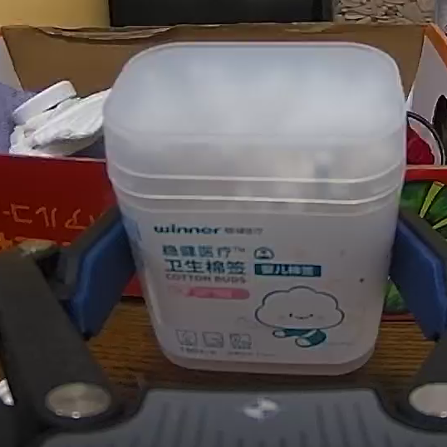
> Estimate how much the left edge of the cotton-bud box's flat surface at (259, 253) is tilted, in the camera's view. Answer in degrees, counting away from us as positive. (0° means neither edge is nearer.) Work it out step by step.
Normal (right, down, forward): x=-0.12, y=0.66, z=-0.74
Result: 6
